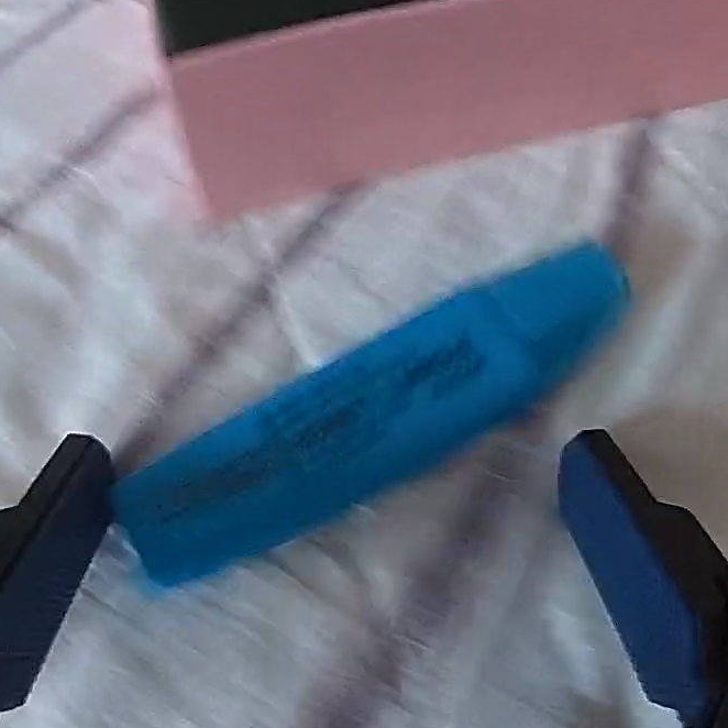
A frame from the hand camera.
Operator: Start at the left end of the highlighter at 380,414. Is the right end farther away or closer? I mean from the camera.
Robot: farther away
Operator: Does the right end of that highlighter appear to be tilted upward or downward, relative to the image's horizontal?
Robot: upward
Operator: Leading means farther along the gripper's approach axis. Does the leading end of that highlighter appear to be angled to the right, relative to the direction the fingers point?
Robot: yep
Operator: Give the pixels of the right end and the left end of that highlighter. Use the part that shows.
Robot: 620,266 and 132,546
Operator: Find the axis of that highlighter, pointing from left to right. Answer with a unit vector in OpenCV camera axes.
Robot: x=0.85, y=-0.47, z=0.22
